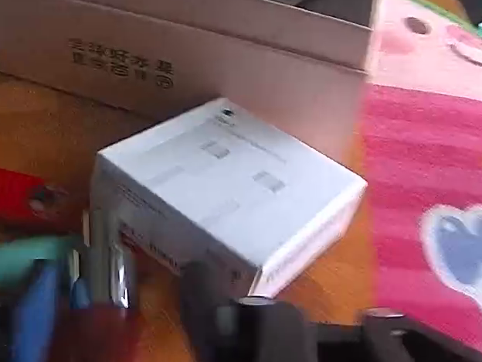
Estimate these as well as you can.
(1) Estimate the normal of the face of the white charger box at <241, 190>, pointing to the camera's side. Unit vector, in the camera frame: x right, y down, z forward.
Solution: [0.20, -0.76, -0.62]
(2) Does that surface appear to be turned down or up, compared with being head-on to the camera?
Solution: Up
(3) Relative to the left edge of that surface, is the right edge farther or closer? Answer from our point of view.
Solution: Farther
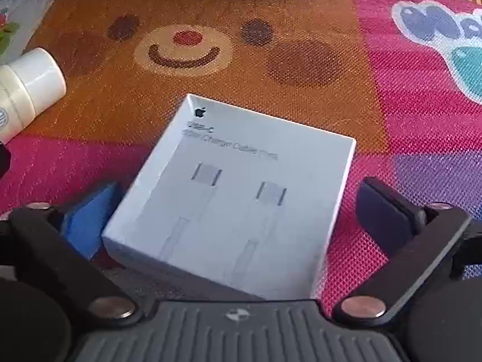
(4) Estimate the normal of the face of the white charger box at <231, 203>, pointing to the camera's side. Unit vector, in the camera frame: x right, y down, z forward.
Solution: [-0.02, -0.51, -0.86]
